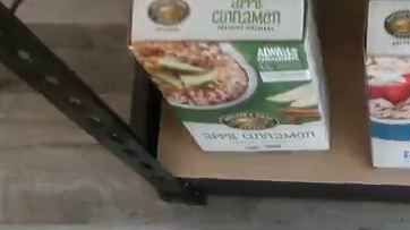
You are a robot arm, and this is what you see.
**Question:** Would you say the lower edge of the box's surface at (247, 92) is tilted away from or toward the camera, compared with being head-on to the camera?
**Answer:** away from the camera

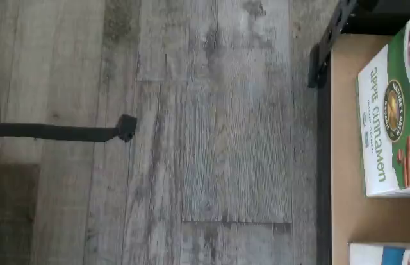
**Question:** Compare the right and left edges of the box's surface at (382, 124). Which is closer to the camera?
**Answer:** the right edge

